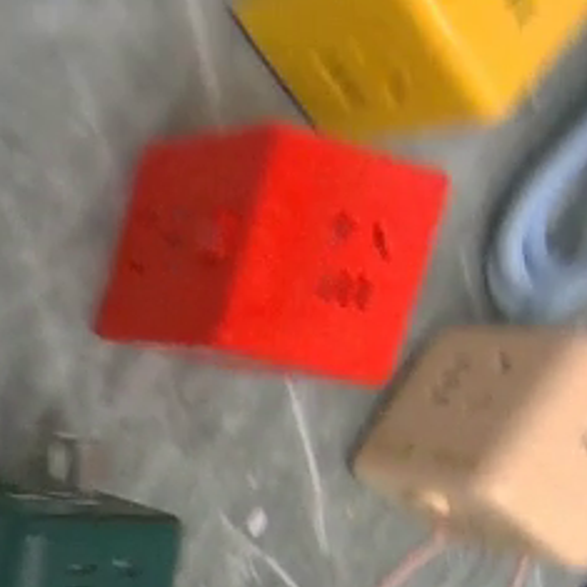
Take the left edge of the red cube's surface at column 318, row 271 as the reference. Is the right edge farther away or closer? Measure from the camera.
farther away

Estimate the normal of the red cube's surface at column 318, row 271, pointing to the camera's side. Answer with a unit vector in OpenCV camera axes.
[0.67, 0.05, -0.74]

